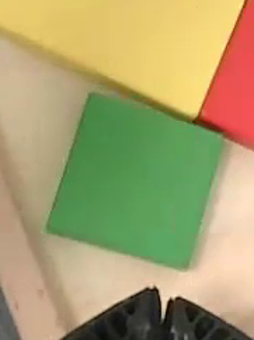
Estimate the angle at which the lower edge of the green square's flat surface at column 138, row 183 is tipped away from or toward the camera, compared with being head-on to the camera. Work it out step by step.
Normal (right, down, forward): x=0.08, y=-0.16, z=-0.98
Result: toward by 8 degrees
